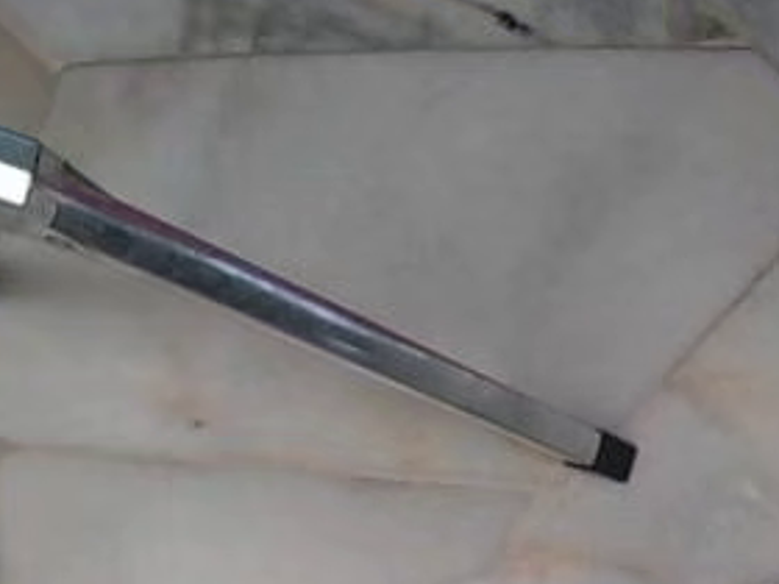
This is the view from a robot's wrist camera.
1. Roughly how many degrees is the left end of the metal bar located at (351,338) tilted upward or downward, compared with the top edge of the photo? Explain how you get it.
Ends: left (40,192); right (630,469)
Result: 25° up
